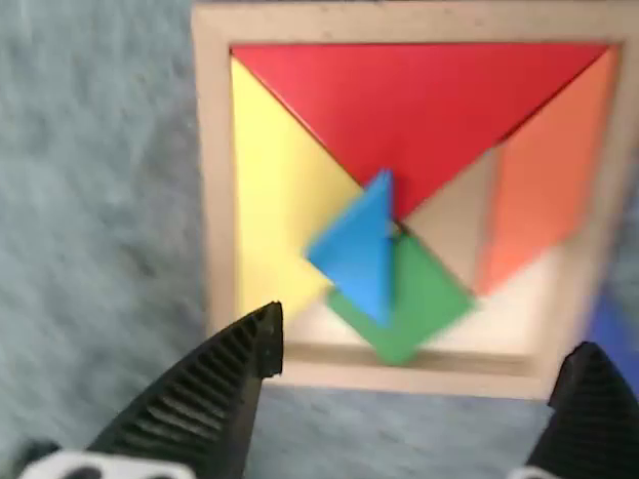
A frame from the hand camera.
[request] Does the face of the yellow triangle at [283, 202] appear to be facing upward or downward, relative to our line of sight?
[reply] Downward
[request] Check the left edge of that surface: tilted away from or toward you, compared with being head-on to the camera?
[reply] Away from me
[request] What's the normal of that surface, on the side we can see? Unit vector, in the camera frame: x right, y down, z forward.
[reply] [-0.09, 0.37, -0.93]
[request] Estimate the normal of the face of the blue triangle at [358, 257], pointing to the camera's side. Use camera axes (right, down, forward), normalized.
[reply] [-0.10, 0.39, -0.92]
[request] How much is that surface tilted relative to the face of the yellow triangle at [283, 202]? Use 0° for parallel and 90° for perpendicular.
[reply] 2°
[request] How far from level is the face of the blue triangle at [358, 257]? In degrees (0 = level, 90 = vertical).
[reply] 3°
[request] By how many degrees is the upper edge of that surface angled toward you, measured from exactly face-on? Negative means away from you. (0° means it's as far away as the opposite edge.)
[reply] 25
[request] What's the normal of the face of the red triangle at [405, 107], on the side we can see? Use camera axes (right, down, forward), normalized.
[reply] [-0.07, 0.36, -0.93]
